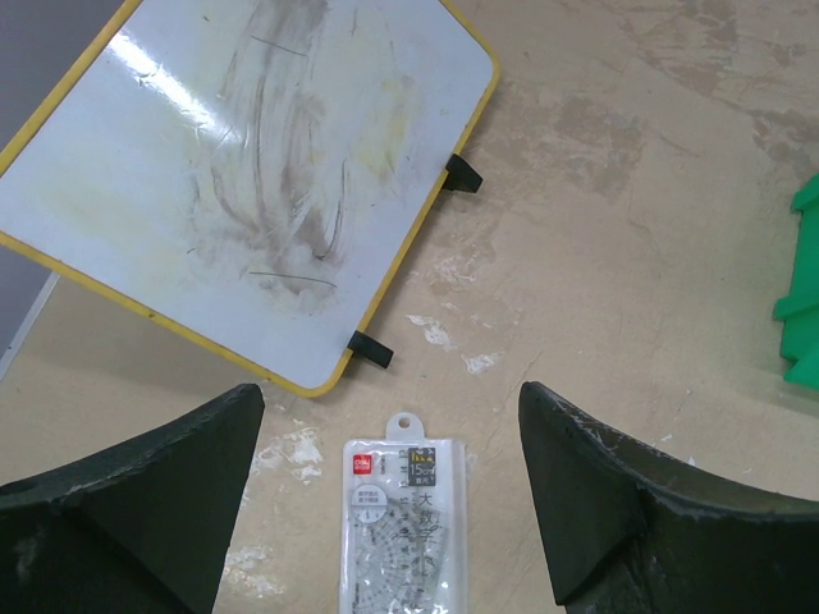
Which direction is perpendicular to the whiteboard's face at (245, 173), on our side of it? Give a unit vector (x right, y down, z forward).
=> x=0.50, y=0.01, z=-0.86
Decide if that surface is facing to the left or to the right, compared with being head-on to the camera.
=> To the right
